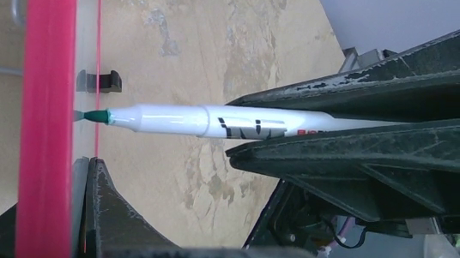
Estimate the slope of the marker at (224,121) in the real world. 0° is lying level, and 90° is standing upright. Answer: 41°
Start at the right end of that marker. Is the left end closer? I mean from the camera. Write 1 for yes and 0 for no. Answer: 1
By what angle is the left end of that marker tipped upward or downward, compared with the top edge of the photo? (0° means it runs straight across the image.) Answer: up by 2°
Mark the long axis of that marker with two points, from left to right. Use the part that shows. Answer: (83,116) and (403,127)
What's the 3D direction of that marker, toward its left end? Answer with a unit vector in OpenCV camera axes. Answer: (-0.98, -0.03, -0.20)
